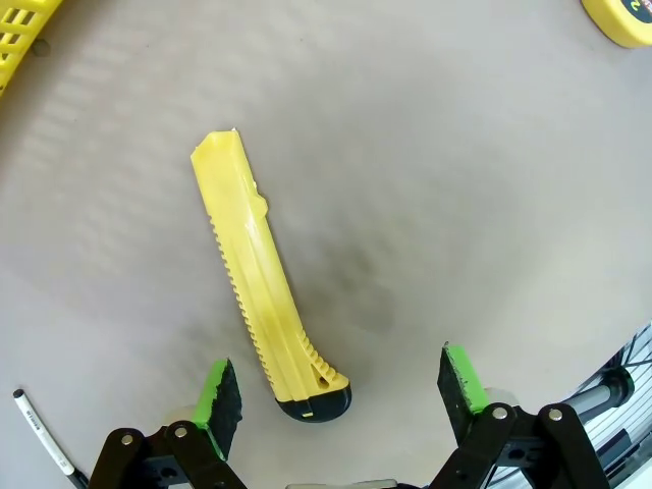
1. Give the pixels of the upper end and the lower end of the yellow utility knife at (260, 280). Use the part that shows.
(210, 133) and (318, 424)
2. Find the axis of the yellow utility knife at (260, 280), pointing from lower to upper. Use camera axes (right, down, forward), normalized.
[-0.29, -0.93, -0.24]
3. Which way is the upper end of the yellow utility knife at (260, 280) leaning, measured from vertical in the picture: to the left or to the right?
To the left
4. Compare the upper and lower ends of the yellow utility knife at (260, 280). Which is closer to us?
The upper end
